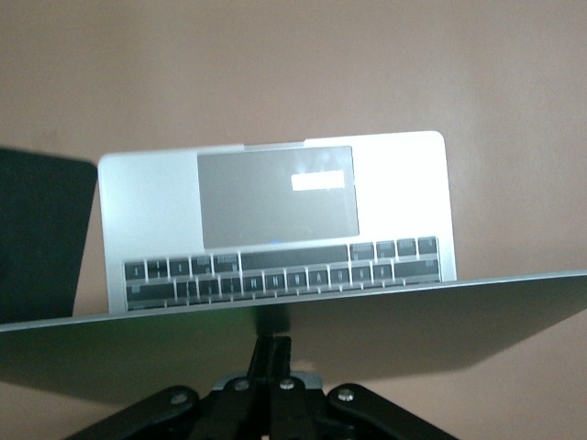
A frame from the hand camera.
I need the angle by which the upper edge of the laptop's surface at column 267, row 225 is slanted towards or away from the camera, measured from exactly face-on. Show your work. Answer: Normal (right, down, forward): x=0.04, y=-0.06, z=-1.00
Result: 3 degrees away
